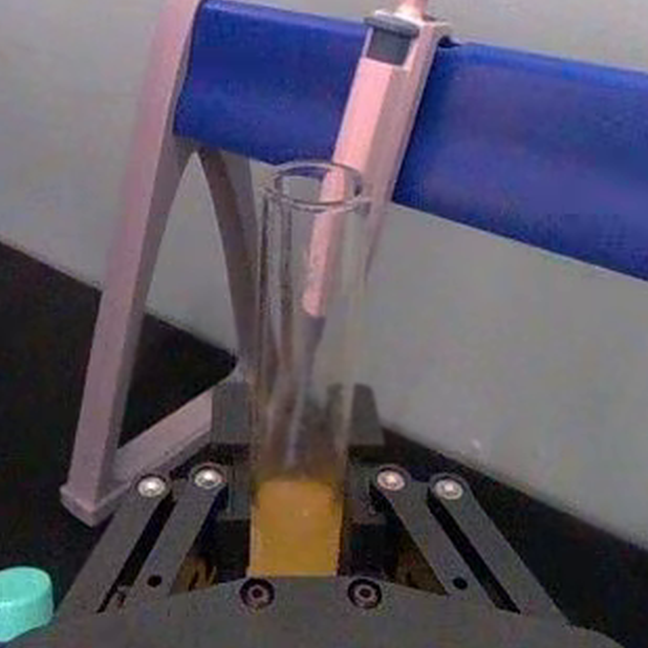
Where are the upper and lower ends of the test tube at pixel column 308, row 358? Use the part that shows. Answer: column 322, row 161 and column 292, row 578
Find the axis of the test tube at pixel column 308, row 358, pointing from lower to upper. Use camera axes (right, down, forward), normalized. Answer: (0.07, -0.86, -0.51)
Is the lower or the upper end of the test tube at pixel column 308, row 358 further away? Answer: Lower
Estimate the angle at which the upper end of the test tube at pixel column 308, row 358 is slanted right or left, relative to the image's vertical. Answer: Right by 4°
